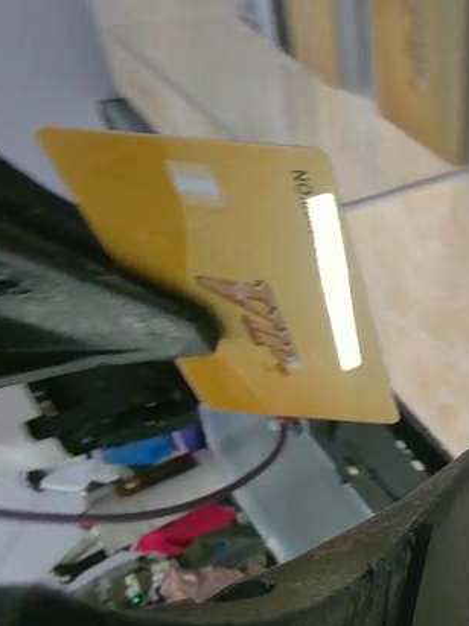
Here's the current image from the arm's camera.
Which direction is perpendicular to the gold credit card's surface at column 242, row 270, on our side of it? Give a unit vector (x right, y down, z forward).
[-0.38, 0.68, -0.63]

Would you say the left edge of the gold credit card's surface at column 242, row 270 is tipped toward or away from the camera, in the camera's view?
Away

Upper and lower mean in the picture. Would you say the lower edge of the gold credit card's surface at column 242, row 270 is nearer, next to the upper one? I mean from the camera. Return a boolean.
False

